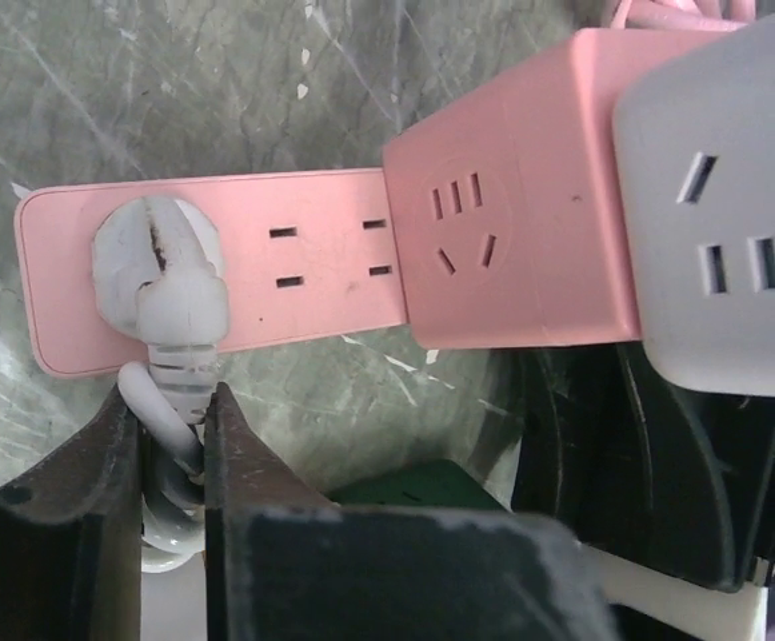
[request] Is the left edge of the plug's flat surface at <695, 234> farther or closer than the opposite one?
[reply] Farther
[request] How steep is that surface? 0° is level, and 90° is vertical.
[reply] 85 degrees
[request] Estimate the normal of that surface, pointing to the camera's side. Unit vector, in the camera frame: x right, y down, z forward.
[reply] (-0.78, 0.19, -0.59)
